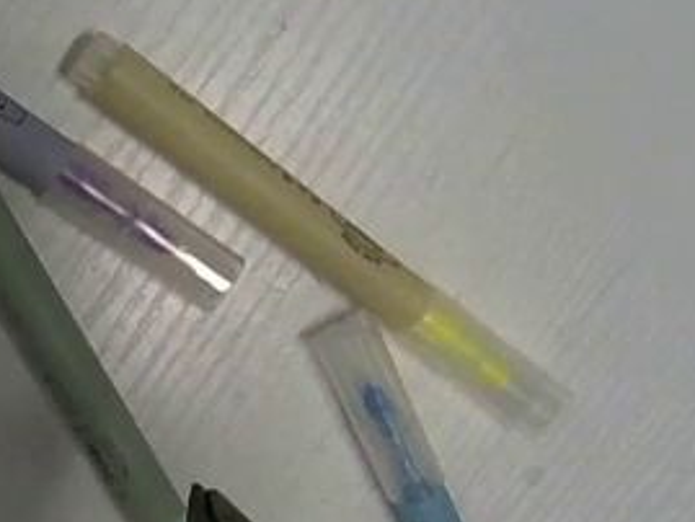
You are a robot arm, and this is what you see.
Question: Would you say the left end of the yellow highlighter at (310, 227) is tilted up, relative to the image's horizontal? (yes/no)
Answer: Yes

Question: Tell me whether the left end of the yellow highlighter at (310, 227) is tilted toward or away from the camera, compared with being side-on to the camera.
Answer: Toward the camera

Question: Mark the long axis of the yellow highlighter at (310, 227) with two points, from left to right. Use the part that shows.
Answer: (72, 47) and (555, 416)

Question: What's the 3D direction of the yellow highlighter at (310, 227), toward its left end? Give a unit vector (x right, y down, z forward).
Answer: (-0.74, -0.58, -0.35)

